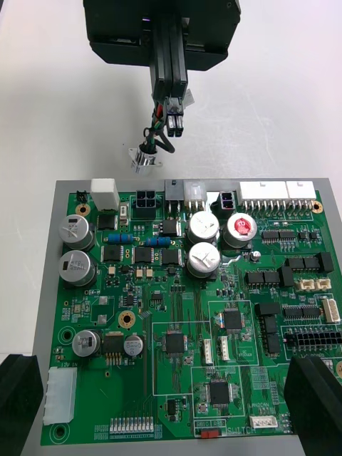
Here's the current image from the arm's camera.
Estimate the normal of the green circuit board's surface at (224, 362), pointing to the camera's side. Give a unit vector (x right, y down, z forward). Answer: (0.04, -0.38, -0.92)
